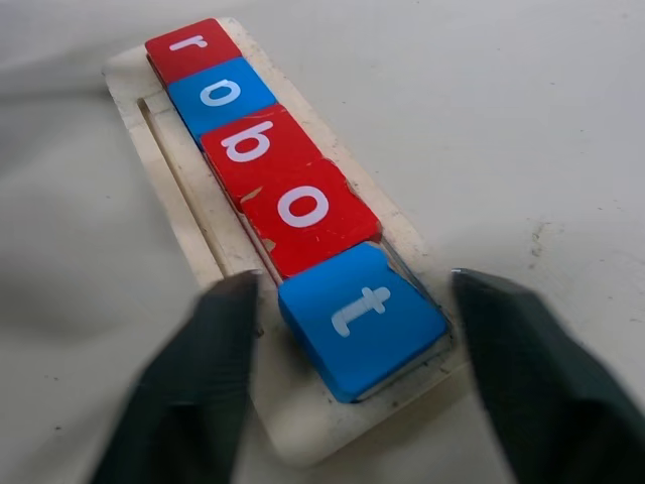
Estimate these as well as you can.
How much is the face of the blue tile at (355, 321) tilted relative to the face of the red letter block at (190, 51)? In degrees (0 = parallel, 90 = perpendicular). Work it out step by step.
Normal (right, down, forward): x=0.01, y=-0.55, z=-0.84
Other normal: x=-0.05, y=-0.51, z=-0.86
Result: 4 deg.
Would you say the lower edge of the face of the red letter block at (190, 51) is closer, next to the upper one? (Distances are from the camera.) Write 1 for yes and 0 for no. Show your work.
Normal (right, down, forward): x=-0.05, y=-0.51, z=-0.86
Result: 1
